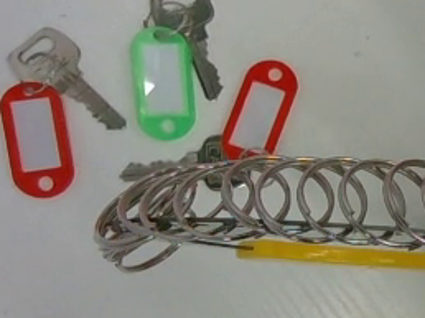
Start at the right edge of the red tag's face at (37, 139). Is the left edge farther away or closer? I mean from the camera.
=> Farther away.
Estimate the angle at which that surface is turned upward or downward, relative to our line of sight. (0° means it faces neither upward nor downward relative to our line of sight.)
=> 7 degrees up.
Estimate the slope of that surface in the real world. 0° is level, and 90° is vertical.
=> 1 degree.
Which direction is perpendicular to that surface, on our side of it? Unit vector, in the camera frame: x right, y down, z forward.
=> [-0.27, -0.09, -0.96]
